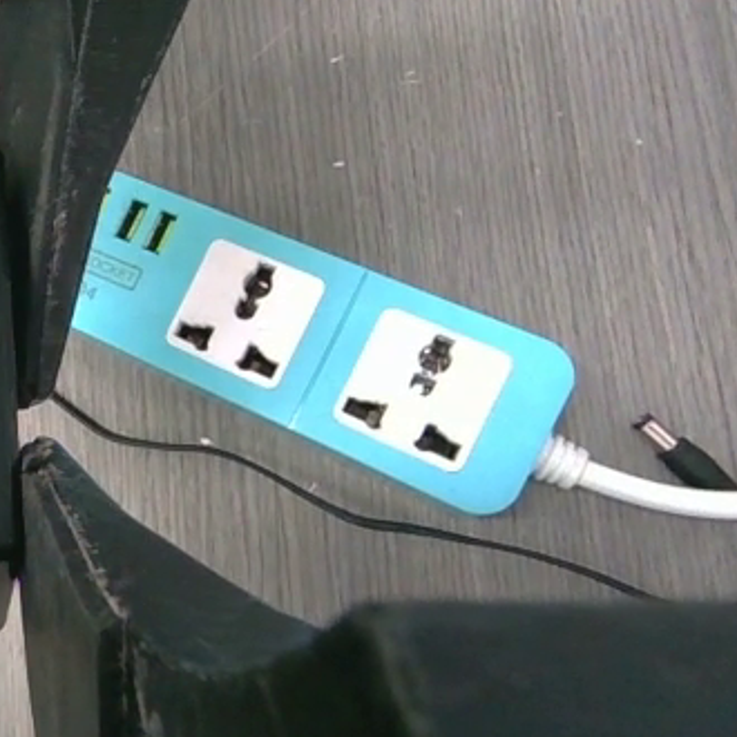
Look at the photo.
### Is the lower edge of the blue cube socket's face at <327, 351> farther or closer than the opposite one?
Closer.

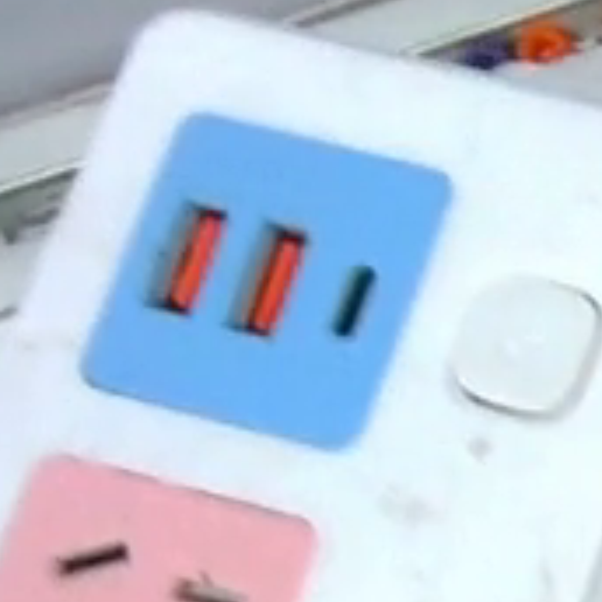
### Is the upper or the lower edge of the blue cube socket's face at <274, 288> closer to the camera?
Lower.

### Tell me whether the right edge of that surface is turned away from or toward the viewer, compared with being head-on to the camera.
Toward.

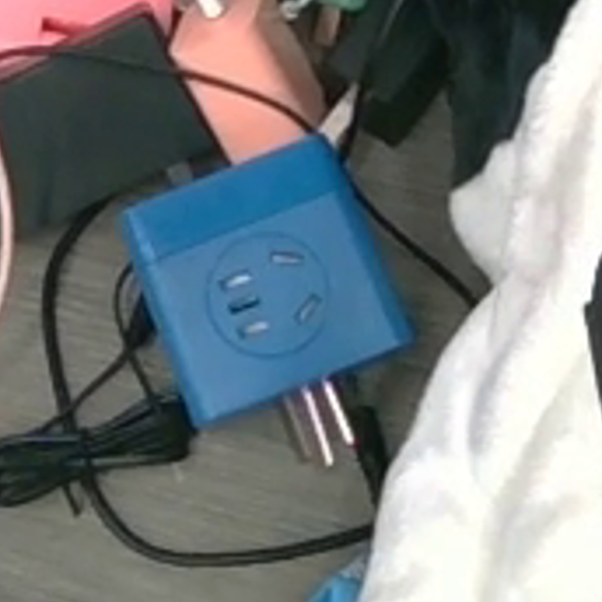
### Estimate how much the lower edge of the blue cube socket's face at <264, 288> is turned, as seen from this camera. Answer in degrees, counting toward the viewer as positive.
6

